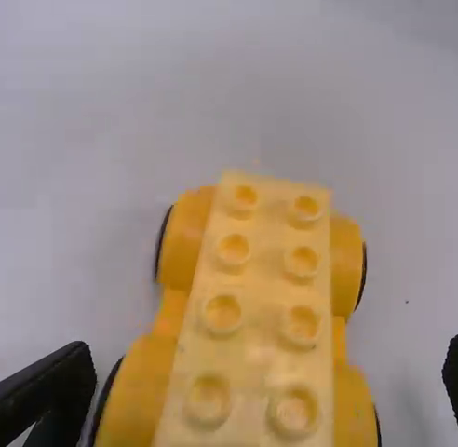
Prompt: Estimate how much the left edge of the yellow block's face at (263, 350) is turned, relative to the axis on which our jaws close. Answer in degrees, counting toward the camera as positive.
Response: 7

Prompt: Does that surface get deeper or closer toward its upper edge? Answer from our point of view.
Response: deeper

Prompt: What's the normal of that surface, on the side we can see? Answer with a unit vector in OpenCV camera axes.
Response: (0.04, -0.61, -0.79)

